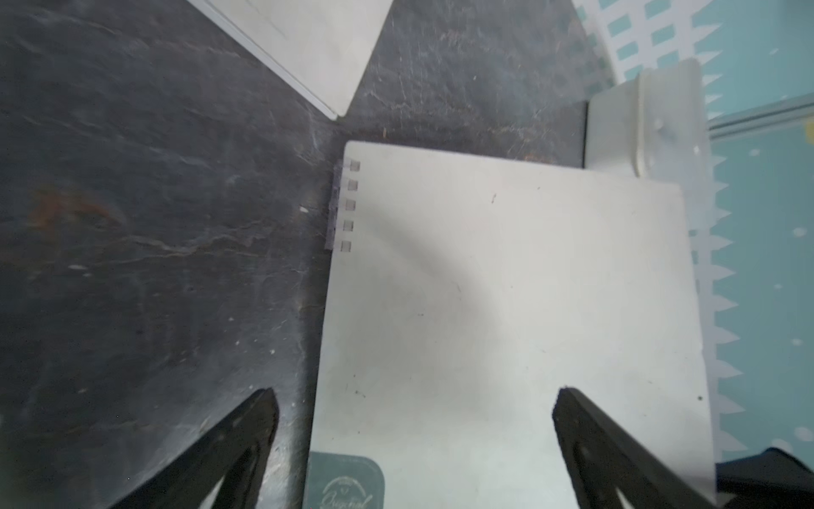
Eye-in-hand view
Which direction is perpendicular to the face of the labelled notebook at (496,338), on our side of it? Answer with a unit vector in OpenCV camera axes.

x=0.09, y=-0.11, z=-0.99

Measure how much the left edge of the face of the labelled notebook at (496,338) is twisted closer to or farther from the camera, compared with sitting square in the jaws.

closer to the camera by 6 degrees

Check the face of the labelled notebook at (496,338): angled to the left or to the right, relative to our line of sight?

to the right

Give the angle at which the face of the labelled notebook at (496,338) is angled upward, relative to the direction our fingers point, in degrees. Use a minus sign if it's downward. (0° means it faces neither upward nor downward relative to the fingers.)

34

